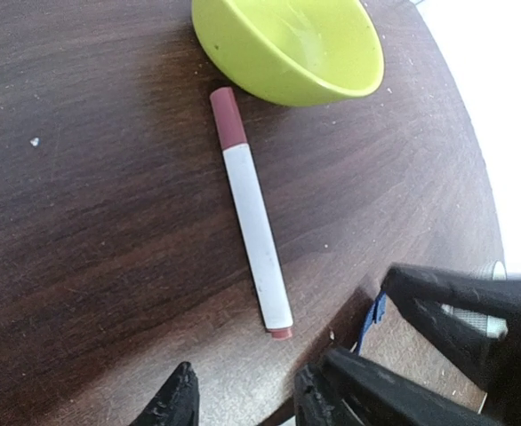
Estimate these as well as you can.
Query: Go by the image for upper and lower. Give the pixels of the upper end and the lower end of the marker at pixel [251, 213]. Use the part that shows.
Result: [219, 88] and [282, 339]
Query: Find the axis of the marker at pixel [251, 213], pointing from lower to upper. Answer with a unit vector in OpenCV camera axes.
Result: x=-0.24, y=-0.97, z=0.00
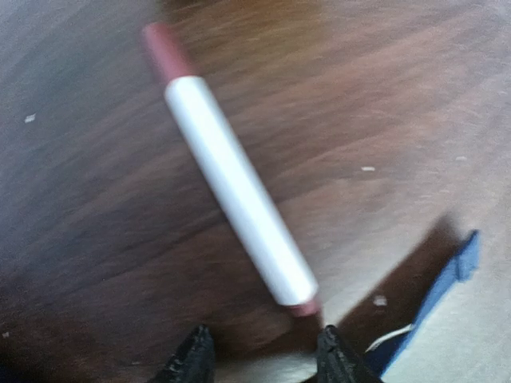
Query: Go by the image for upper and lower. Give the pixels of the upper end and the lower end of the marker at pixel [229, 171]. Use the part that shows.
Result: [151, 23] and [309, 317]
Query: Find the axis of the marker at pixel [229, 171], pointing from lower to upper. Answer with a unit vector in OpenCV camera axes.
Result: x=-0.48, y=-0.88, z=0.01
